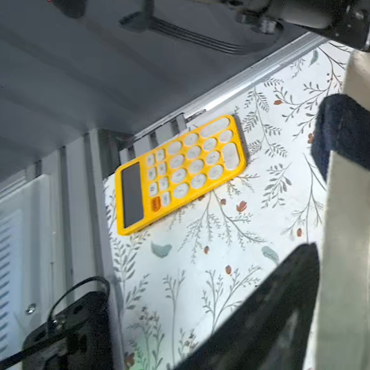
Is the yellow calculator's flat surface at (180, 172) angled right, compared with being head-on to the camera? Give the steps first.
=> Normal (right, down, forward): x=-0.59, y=-0.34, z=-0.73
Result: No
